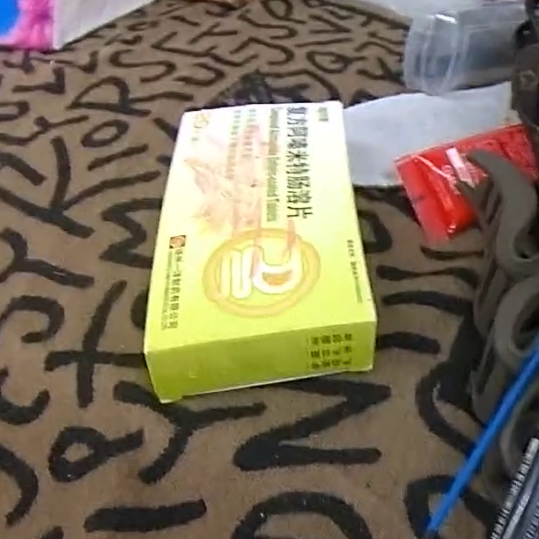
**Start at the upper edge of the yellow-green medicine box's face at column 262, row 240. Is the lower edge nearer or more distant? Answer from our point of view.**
Nearer

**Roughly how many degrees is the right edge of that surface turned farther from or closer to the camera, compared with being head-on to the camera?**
4° closer to the camera

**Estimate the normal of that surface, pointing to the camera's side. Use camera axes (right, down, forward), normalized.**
[-0.05, -0.73, -0.68]

